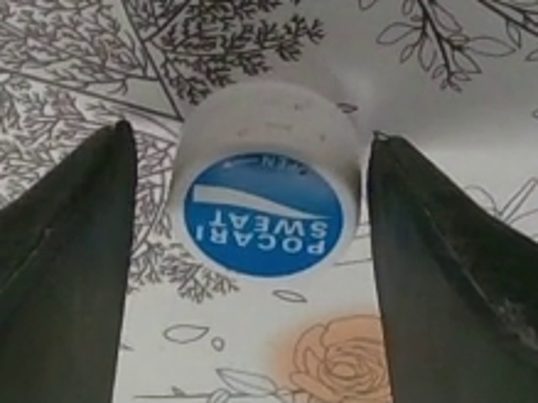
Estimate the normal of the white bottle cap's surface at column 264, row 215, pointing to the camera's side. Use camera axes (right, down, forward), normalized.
x=-0.04, y=0.54, z=-0.84
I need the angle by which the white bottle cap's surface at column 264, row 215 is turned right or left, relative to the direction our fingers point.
3 deg left
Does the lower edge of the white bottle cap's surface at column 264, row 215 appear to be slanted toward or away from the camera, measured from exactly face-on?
away from the camera
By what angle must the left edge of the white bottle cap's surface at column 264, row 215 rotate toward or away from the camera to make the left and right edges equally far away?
turn it 3 deg toward the camera
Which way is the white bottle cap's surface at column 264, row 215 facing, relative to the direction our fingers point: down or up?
up
